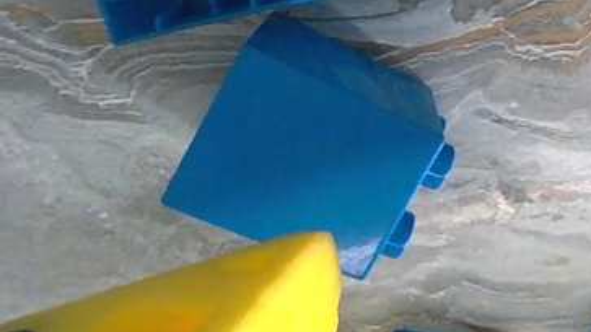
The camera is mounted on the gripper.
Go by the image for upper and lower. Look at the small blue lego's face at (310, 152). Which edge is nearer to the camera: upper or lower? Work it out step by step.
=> Normal (right, down, forward): [-0.12, 0.41, -0.90]
Result: upper
